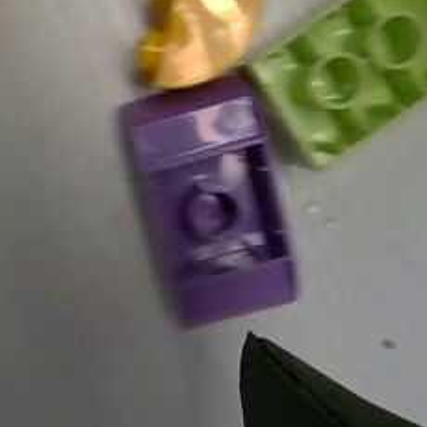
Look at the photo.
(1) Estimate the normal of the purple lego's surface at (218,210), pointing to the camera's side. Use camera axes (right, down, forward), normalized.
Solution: x=0.16, y=0.14, z=-0.98
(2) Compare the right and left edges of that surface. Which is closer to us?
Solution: the left edge
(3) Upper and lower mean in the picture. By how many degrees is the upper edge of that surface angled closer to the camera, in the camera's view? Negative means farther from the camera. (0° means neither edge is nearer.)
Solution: 8
